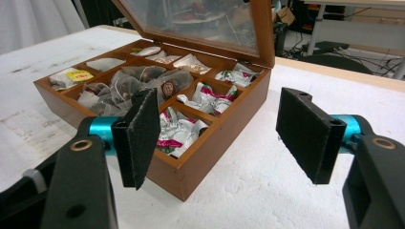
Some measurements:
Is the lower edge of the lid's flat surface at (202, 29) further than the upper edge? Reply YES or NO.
YES
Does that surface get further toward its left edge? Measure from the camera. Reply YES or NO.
YES
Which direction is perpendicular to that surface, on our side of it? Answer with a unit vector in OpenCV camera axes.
[-0.52, 0.79, -0.33]
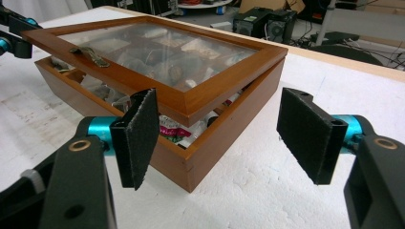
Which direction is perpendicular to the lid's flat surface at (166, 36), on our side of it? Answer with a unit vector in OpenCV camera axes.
[0.08, -0.84, -0.54]
